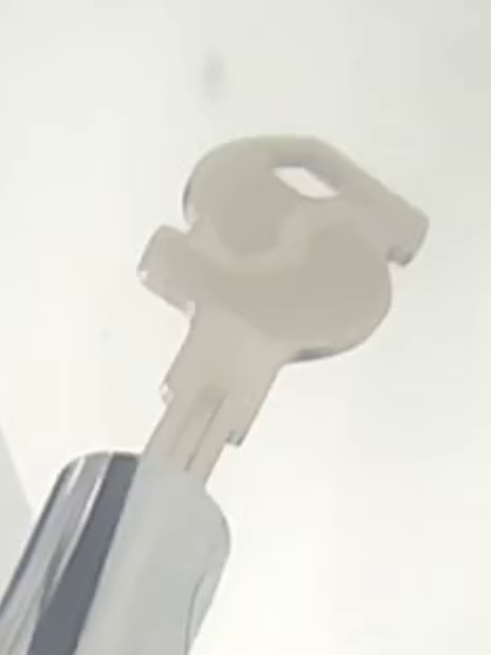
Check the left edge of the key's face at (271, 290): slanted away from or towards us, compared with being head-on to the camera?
Towards
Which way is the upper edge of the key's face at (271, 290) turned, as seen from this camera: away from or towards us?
Away
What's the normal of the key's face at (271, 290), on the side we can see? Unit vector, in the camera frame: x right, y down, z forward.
x=0.24, y=-0.49, z=-0.84
